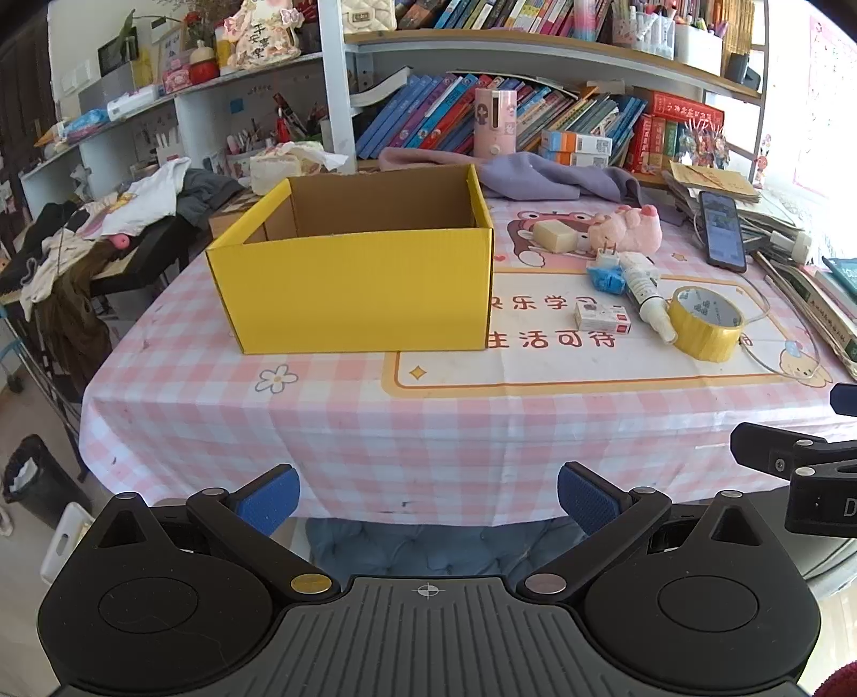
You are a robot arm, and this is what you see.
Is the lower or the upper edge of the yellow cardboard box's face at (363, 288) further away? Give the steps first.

Normal (right, down, forward): [-0.03, 0.65, -0.76]
Result: Lower.

